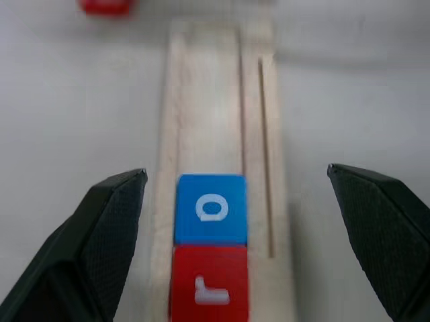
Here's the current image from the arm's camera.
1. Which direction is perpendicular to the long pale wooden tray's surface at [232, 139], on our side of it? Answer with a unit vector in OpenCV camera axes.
x=-0.02, y=-0.36, z=-0.93
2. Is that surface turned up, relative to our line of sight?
yes
